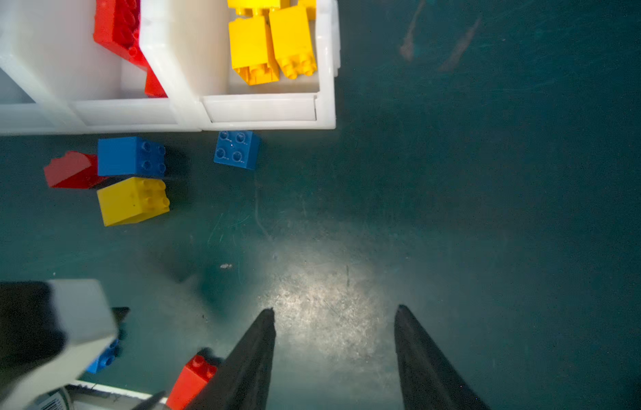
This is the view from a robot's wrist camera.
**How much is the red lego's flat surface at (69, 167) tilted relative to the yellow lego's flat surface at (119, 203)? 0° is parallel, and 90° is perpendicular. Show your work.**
Normal (right, down, forward): x=-0.11, y=0.07, z=-0.99
Other normal: x=-0.11, y=0.02, z=-0.99
Result: 3 degrees.

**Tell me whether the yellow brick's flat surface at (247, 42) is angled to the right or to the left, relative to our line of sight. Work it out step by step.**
Normal (right, down, forward): x=-0.12, y=0.06, z=-0.99
Result: Left.

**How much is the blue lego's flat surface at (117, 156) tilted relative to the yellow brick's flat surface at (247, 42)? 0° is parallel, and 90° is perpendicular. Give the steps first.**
Normal (right, down, forward): x=-0.13, y=0.00, z=-0.99
Other normal: x=-0.12, y=0.06, z=-0.99
Result: 3 degrees.

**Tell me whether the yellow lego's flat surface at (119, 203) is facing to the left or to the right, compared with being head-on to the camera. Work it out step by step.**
Normal (right, down, forward): x=-0.11, y=0.02, z=-0.99
Result: Left.

